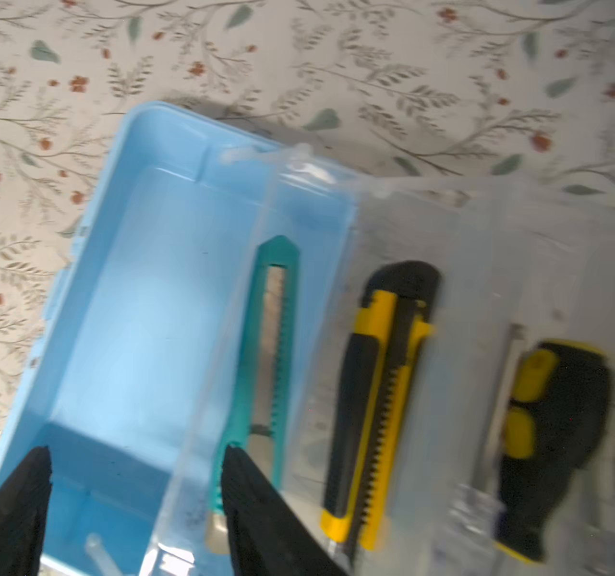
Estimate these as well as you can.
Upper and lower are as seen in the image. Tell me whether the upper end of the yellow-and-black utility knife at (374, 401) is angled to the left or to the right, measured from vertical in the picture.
right

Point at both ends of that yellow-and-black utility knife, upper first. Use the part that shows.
(400, 259) and (343, 558)

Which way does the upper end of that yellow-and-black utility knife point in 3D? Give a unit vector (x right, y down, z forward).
(0.19, -0.97, 0.15)

